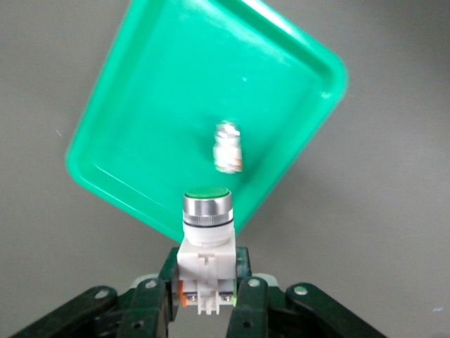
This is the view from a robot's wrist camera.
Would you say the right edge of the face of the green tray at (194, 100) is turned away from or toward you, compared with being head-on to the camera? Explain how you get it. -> Normal (right, down, forward): x=-0.08, y=0.34, z=-0.94
Result: Toward
